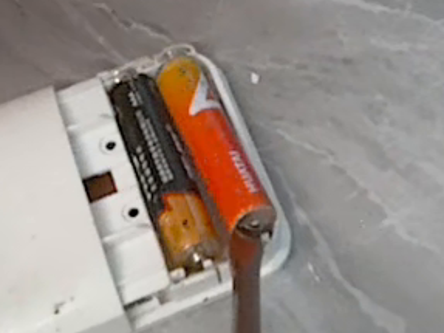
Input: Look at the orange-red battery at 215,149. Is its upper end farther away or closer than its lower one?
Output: Farther away
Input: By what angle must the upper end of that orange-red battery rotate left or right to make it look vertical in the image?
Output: Turn it right by 27 degrees
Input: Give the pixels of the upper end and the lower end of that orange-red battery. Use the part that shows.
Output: 171,61 and 259,236
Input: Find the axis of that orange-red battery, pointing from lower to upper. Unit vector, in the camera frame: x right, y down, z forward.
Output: [-0.42, -0.78, 0.48]
